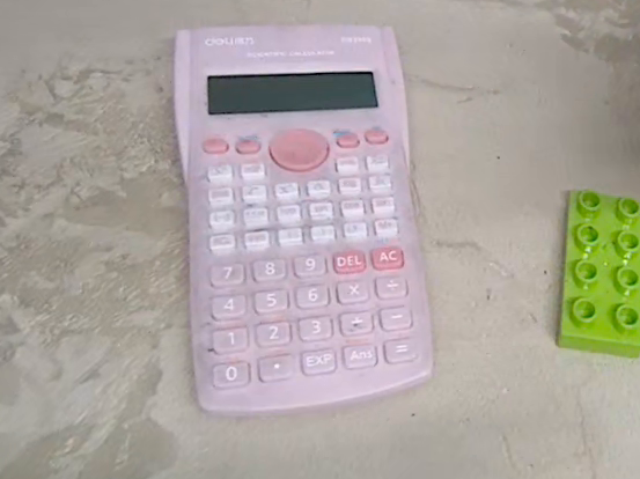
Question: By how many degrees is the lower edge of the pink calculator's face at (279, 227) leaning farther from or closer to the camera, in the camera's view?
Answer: closer to the camera by 34 deg

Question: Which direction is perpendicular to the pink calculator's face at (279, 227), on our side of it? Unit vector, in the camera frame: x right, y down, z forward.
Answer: x=-0.07, y=-0.54, z=-0.84

